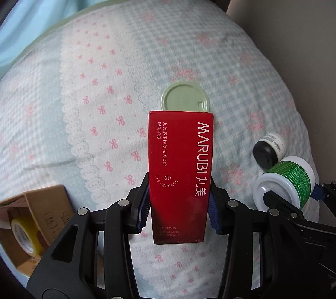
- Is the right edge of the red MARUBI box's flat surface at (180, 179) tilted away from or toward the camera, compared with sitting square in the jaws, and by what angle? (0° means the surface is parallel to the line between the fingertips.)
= Away from the camera by 1°
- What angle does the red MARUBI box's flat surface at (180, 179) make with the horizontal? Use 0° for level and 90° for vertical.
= 14°
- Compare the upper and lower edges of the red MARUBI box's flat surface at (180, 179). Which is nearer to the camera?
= The upper edge
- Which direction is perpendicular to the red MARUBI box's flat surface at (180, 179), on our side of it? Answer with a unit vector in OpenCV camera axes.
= [-0.04, 0.14, -0.99]
